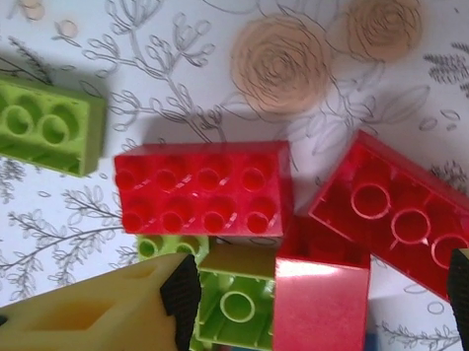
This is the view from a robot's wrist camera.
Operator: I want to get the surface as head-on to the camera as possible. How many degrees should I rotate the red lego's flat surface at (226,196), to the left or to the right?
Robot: turn it to the right by 21°
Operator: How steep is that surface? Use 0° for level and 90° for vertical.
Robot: 1°
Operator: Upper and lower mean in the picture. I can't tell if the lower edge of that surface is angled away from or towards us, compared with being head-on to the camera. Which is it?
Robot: away from us
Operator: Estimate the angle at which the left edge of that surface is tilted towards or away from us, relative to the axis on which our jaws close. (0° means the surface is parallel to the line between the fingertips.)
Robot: away from us by 7°
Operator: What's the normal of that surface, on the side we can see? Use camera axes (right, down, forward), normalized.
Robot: (-0.33, 0.29, -0.90)
